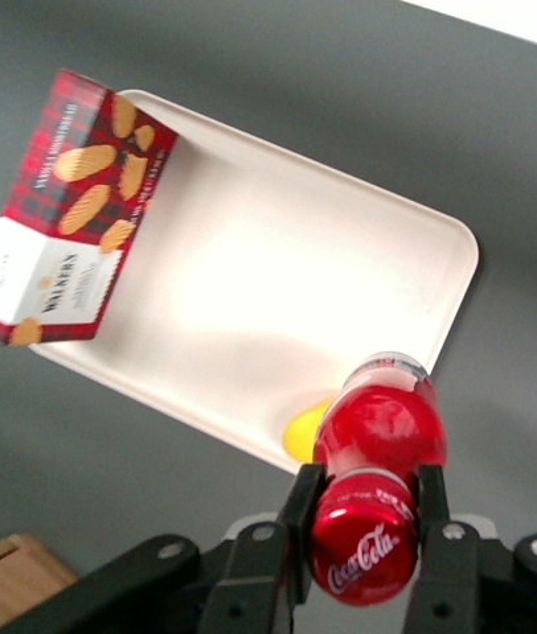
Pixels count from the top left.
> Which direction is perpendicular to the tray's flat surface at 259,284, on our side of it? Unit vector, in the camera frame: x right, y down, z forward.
(-0.33, 0.00, -0.94)
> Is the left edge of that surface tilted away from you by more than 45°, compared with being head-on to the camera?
No.
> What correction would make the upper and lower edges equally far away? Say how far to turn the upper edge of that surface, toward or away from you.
Turn it 4° toward me.
